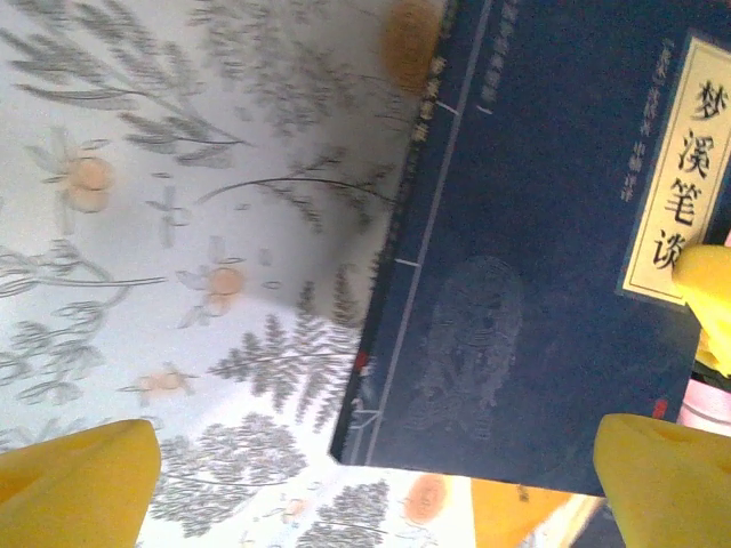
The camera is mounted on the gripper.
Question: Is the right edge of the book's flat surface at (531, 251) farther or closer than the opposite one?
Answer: farther

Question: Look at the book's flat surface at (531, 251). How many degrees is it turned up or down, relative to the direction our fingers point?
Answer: 18 degrees up

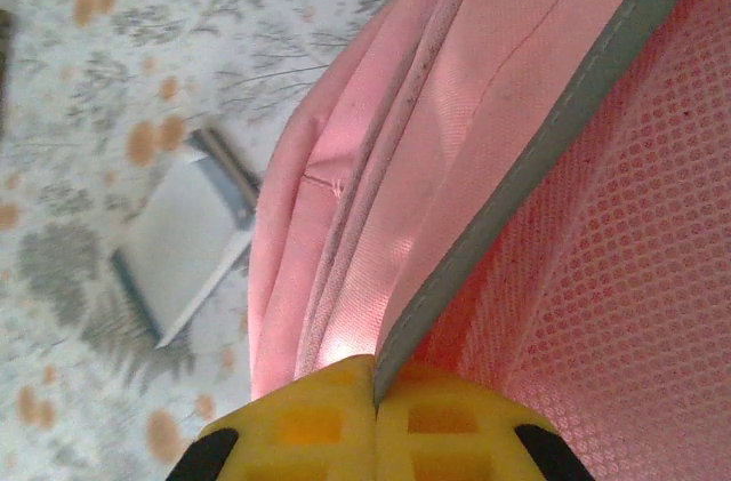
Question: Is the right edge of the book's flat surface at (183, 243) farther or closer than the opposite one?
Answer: closer

